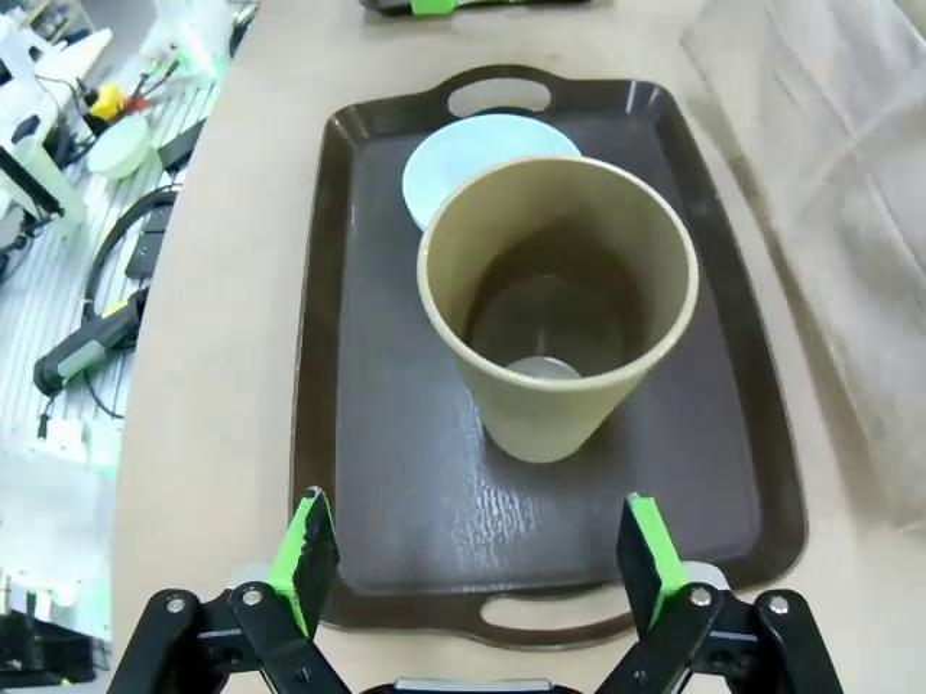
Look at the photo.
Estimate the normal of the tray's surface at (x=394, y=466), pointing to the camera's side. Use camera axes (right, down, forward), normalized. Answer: [-0.12, -0.39, -0.91]
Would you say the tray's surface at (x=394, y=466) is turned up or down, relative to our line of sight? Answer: Up
